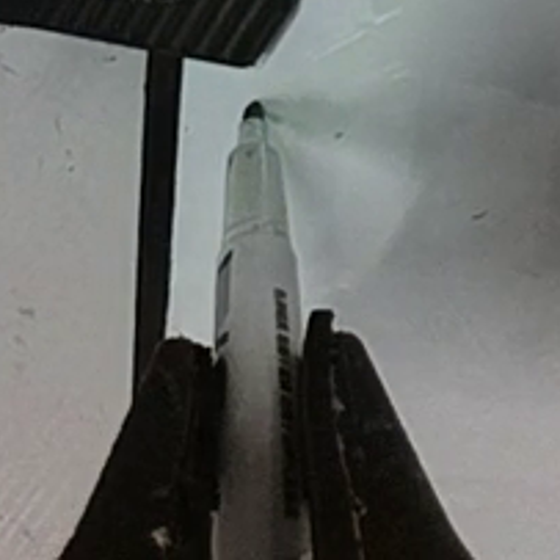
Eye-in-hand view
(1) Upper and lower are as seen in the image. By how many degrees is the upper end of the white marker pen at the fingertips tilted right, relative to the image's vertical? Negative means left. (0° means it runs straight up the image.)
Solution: -1
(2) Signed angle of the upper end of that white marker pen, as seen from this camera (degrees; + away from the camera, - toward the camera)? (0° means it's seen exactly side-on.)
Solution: 57
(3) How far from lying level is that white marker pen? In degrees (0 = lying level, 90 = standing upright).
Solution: 40°.
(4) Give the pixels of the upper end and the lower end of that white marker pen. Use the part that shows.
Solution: [257, 106] and [264, 559]
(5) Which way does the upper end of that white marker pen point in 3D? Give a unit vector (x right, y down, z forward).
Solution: [-0.03, -0.57, 0.82]
